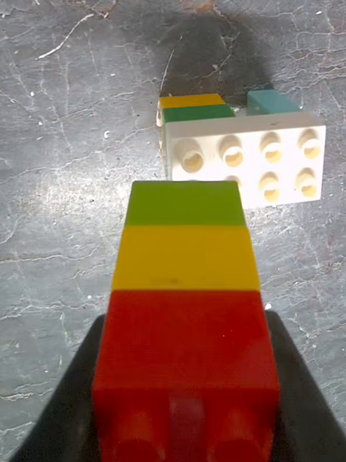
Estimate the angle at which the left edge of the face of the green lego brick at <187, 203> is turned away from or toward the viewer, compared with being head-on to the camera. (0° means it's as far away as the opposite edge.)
toward by 3°
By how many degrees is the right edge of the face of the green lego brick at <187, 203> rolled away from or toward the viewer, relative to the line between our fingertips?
away by 2°
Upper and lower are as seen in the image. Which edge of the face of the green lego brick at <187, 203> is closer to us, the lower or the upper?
lower
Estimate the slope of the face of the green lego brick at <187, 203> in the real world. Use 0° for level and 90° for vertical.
79°
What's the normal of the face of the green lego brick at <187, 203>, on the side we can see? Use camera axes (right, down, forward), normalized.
[0.01, -0.72, -0.69]
